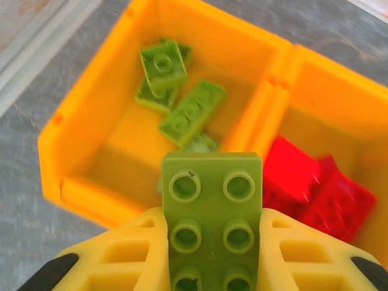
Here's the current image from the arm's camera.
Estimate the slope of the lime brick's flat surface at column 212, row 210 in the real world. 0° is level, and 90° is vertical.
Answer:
19 degrees
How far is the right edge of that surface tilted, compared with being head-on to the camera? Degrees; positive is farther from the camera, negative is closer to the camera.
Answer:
0
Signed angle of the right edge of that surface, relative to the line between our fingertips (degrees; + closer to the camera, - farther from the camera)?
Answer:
-1
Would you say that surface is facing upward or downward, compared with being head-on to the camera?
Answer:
downward
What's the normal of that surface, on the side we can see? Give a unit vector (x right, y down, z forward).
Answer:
(-0.06, 0.14, -0.99)
